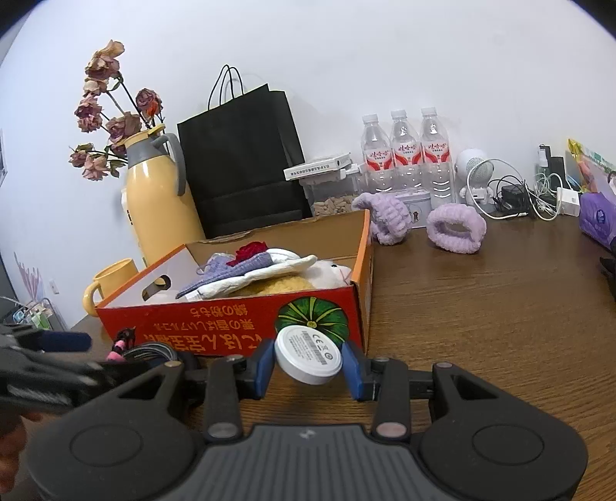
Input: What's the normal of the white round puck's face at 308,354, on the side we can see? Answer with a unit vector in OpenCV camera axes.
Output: [0.29, -0.90, -0.32]
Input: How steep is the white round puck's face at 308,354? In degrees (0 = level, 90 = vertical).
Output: 30 deg.
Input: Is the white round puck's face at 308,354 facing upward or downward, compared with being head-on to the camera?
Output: Up.
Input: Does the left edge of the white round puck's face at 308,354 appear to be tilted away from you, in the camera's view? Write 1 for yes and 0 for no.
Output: 0
